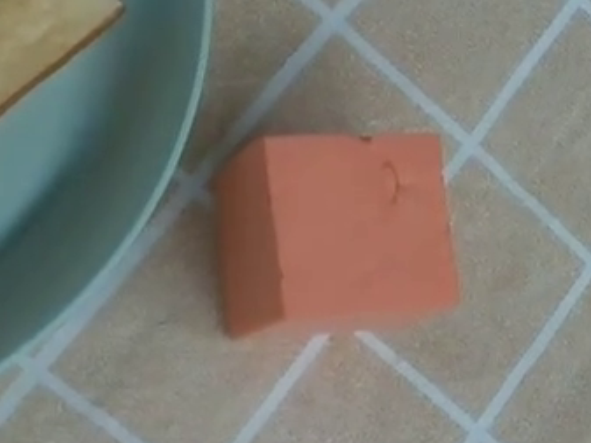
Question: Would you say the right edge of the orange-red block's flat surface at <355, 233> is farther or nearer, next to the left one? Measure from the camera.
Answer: Farther.

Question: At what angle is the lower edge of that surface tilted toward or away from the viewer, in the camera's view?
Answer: Toward by 10 degrees.

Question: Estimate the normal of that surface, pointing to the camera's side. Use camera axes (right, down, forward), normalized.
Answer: x=0.33, y=-0.17, z=-0.93

